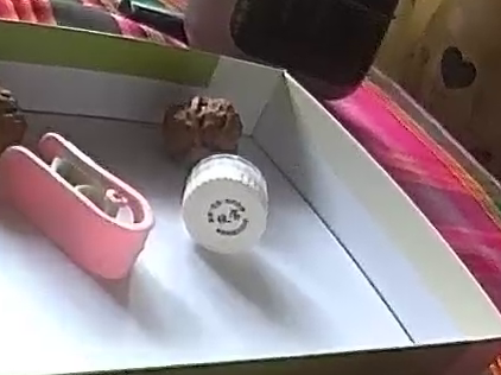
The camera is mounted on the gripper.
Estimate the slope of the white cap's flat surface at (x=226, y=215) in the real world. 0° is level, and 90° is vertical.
85°
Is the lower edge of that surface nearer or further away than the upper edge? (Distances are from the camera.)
further away
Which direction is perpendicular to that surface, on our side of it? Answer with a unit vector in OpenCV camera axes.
[0.02, 0.39, -0.92]
